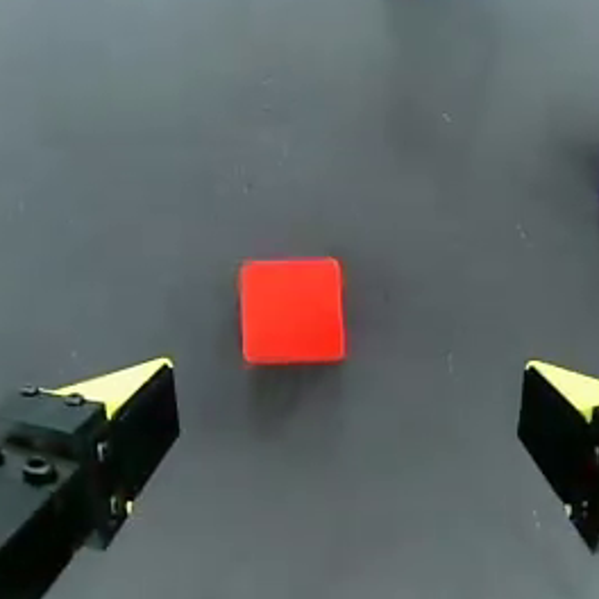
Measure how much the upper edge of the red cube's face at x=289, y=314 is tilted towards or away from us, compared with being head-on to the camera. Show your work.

Normal (right, down, forward): x=-0.11, y=-0.11, z=-0.99
Result: 5° away from us

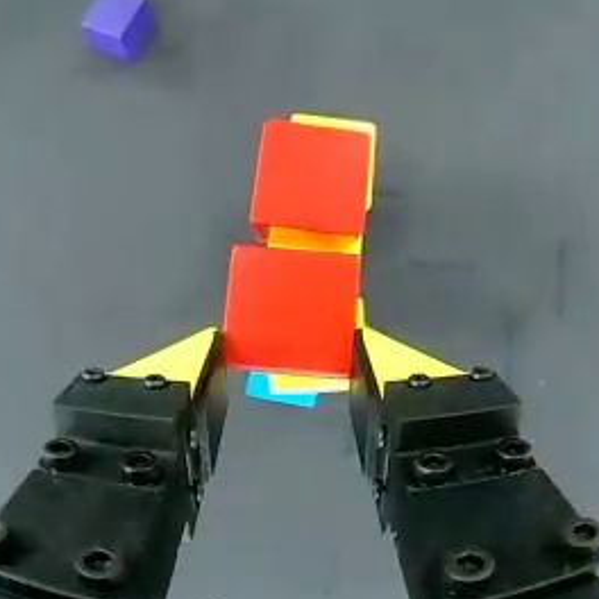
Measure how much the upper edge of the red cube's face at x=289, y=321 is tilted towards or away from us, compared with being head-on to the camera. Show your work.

Normal (right, down, forward): x=0.04, y=-0.20, z=-0.98
Result: 9° away from us

